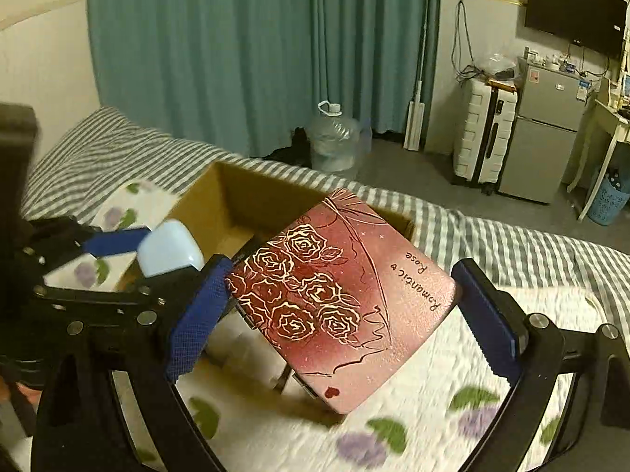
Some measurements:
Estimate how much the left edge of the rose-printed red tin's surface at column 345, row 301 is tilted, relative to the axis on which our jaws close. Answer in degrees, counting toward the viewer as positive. 2
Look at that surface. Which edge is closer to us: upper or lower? The lower edge
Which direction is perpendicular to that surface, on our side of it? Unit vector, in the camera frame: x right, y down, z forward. x=-0.04, y=-0.43, z=-0.90
